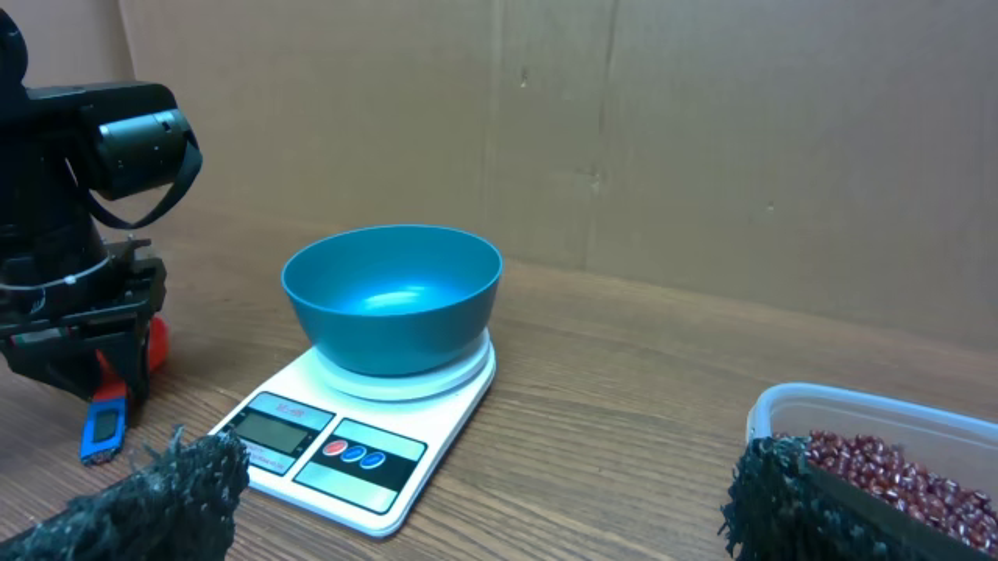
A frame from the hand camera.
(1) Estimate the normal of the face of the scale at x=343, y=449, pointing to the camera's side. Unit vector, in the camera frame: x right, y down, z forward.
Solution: (-0.01, -0.86, -0.52)
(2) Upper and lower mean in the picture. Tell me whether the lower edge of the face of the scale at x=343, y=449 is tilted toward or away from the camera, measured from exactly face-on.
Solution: Toward the camera.
